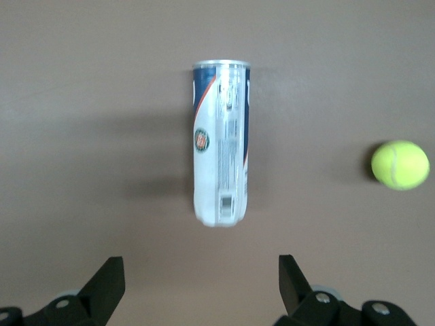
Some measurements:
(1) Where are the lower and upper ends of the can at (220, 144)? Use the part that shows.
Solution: (219, 226) and (221, 59)
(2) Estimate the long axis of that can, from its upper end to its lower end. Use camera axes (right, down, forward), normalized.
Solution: (-0.01, 0.98, 0.21)
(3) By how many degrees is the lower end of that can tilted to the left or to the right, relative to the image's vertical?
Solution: 1 deg left
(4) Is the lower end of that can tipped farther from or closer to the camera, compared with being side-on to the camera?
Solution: farther
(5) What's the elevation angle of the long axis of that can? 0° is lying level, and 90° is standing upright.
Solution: 0 deg
